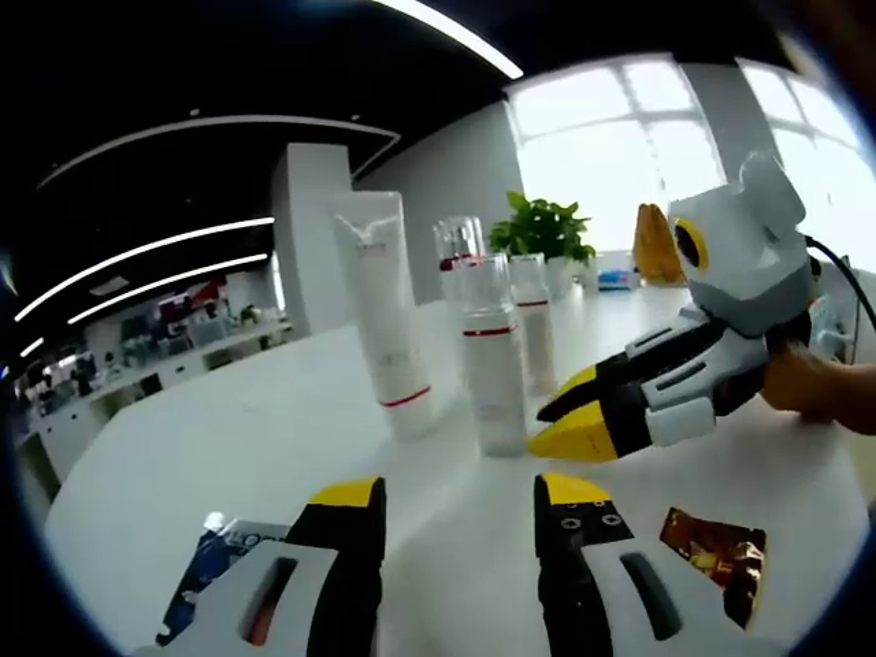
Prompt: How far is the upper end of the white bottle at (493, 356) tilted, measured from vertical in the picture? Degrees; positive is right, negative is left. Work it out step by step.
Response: Ends: upper (480, 256); lower (502, 456)
Result: -6

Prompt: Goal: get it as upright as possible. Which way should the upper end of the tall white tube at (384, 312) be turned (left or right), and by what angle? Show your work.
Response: Ends: upper (363, 189); lower (414, 435)
Axis, lower to upper (right, down, forward): x=-0.18, y=-0.97, z=-0.16
Up: x=-0.17, y=-0.97, z=-0.17
Result: Turn it 1 degree right

